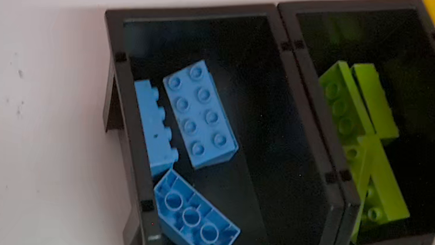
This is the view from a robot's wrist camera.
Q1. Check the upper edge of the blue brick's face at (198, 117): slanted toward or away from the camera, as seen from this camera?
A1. Away

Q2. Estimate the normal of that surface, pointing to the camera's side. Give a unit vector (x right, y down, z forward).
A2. [0.05, -0.28, -0.96]

